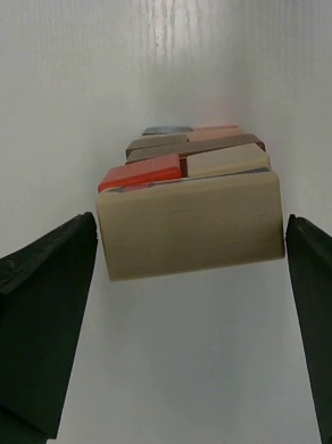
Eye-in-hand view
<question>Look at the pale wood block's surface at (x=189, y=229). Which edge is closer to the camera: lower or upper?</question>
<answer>upper</answer>
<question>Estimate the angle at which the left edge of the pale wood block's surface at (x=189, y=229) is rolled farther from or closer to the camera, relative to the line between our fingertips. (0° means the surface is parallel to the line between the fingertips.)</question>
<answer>closer by 1 deg</answer>
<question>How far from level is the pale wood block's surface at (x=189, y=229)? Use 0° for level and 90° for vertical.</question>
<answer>1 deg</answer>
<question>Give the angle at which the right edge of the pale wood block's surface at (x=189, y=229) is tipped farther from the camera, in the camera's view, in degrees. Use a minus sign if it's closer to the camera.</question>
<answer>-1</answer>
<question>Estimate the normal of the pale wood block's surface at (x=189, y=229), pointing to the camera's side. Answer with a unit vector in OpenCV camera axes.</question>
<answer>x=-0.07, y=0.33, z=-0.94</answer>
